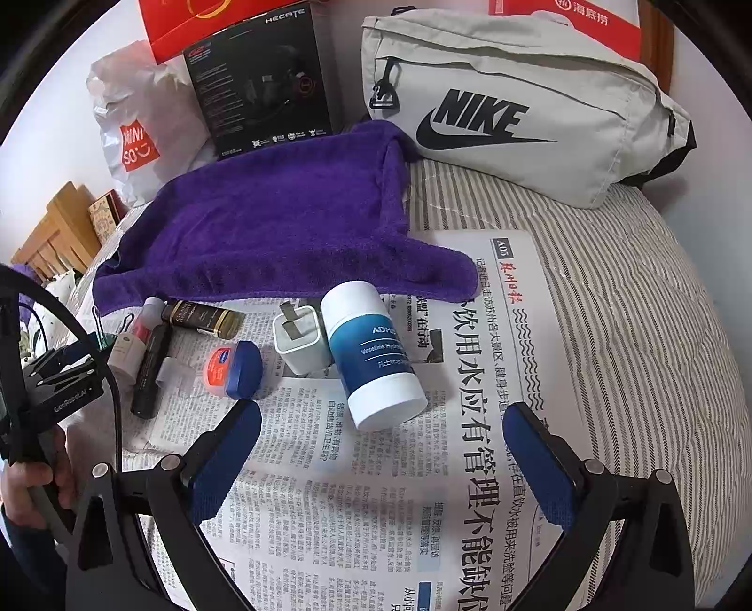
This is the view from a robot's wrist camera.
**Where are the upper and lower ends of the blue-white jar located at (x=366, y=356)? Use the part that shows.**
(x=338, y=285) and (x=395, y=426)

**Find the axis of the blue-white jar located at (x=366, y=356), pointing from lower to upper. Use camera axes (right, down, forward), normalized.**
[-0.34, -0.73, 0.58]

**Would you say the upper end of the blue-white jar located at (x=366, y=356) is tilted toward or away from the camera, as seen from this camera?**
away

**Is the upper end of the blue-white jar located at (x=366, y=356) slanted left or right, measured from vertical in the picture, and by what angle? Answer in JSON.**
{"direction": "left", "degrees": 22}

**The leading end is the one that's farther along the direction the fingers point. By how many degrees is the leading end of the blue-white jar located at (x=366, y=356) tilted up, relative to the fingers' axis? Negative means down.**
40

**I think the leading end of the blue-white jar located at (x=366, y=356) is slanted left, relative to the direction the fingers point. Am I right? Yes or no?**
yes

